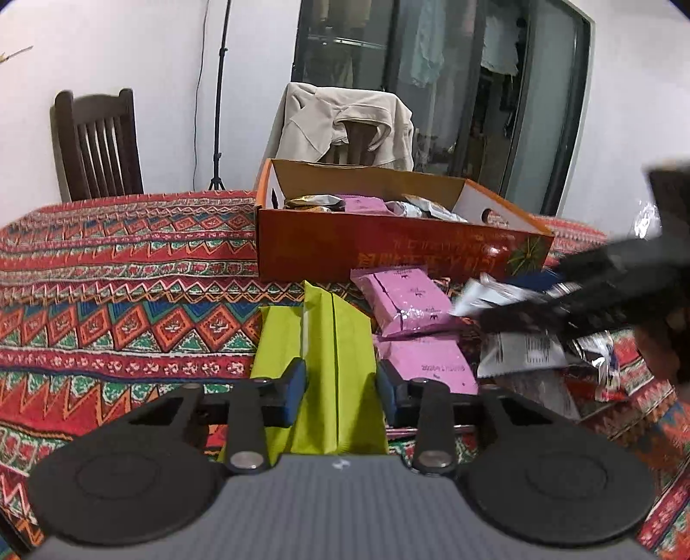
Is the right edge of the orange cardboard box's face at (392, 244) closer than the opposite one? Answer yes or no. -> No
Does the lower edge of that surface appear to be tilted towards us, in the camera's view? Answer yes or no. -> No
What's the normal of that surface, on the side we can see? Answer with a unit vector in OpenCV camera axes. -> (0.18, 0.56, -0.81)
